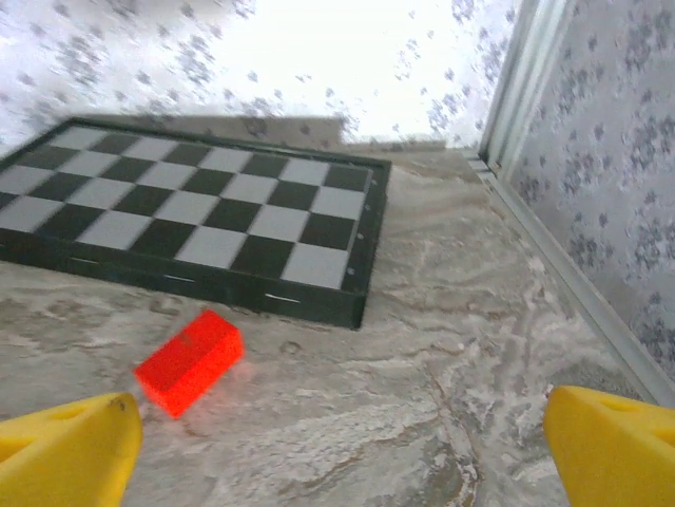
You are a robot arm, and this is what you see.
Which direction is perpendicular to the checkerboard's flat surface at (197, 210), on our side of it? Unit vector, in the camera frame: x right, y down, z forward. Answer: x=0.05, y=-0.73, z=-0.68
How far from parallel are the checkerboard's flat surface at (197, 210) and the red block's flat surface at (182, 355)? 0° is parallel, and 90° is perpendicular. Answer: 1 degree
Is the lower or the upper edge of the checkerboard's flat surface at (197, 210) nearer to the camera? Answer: The lower edge
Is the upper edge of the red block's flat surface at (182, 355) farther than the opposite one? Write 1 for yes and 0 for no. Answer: 1
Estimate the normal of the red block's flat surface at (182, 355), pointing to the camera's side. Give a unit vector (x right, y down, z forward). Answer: x=0.05, y=-0.72, z=-0.69
